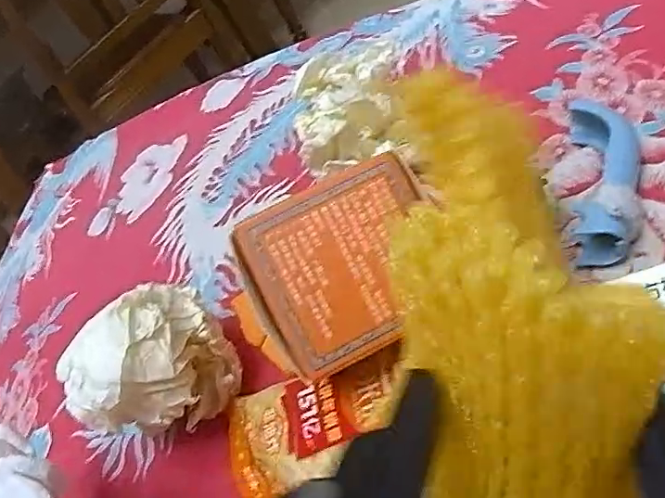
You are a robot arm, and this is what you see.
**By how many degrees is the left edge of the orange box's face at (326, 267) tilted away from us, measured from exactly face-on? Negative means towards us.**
4

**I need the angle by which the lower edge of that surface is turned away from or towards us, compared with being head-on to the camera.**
towards by 1°

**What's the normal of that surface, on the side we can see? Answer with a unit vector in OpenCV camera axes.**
x=-0.06, y=-0.06, z=-1.00

